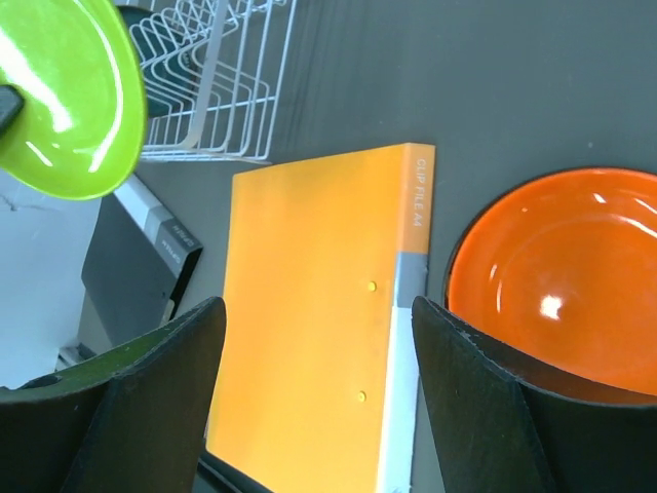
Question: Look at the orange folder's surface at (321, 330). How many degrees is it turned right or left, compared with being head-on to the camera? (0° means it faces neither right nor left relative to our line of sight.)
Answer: Left by 43 degrees

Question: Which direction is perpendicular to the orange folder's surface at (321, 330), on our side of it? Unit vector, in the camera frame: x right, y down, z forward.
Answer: [-0.67, -0.11, -0.73]

